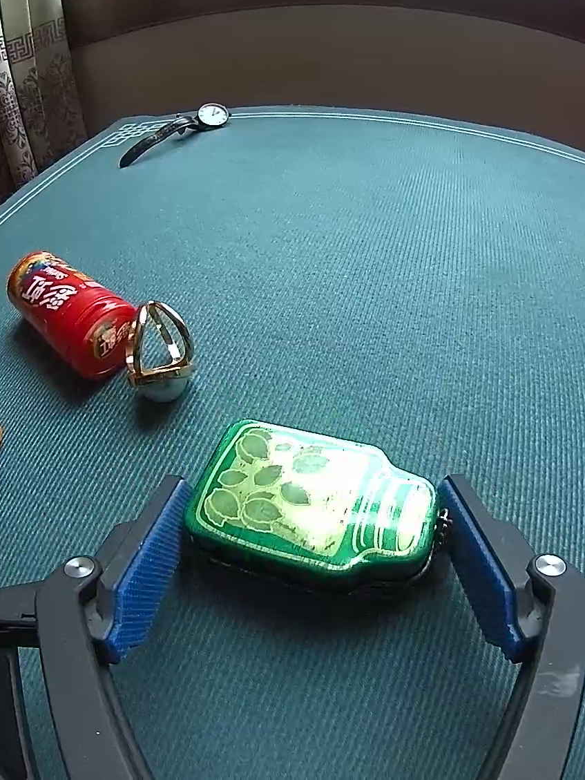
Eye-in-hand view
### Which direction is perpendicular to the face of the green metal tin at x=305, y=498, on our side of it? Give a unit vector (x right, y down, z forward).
x=-0.11, y=-0.58, z=-0.81

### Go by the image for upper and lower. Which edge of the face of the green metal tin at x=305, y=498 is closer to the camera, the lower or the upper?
Lower.

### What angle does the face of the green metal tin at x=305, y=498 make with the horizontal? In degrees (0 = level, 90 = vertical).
2 degrees.

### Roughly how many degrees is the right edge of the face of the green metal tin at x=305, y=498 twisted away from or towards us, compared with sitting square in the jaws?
4 degrees towards.

